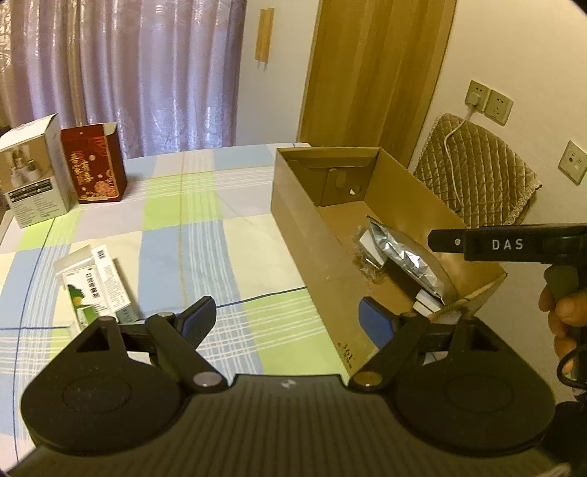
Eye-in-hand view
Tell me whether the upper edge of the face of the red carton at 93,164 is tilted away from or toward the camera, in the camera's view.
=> toward
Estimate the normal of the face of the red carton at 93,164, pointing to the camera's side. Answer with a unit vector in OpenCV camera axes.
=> (0.20, 0.69, -0.69)
